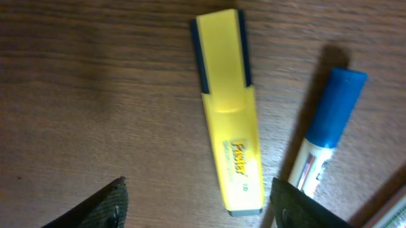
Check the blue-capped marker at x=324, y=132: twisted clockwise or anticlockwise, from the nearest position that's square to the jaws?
Clockwise.
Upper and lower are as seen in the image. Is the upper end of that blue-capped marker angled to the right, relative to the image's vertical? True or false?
True.
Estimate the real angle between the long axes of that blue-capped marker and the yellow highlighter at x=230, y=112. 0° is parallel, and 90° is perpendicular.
20°.
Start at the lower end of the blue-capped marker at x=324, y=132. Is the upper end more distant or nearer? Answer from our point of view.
Nearer.
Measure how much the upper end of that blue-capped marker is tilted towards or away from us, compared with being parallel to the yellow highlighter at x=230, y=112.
Away by 12°.
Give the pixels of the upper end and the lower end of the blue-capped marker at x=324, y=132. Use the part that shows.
x=352, y=70 and x=298, y=190
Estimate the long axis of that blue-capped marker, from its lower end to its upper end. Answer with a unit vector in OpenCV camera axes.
[0.17, -0.91, -0.38]
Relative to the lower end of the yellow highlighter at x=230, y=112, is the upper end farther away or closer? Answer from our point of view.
Closer.
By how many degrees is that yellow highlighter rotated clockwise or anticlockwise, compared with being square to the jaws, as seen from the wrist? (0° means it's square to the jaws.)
Anticlockwise by 11°.
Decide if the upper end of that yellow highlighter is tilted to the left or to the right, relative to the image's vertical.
Left.
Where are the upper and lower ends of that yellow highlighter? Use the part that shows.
x=215, y=12 and x=245, y=215
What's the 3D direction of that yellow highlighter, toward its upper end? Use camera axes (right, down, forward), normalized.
[-0.18, -0.90, -0.40]
